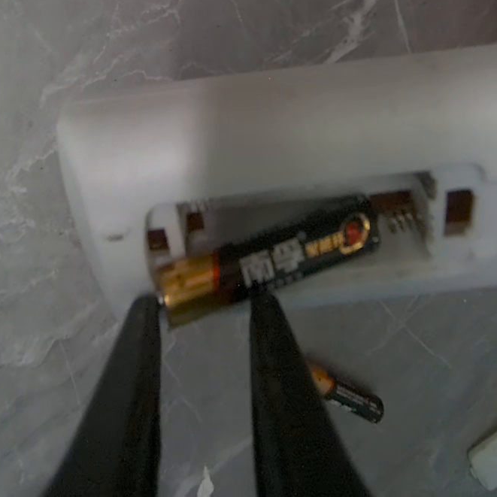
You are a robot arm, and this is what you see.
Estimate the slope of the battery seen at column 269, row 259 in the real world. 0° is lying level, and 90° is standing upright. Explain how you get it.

Ends: right column 377, row 216; left column 160, row 303
Axis, left to right (right, down, forward): [0.94, -0.33, 0.06]
Up: [0.31, 0.44, -0.84]
Result: 6°

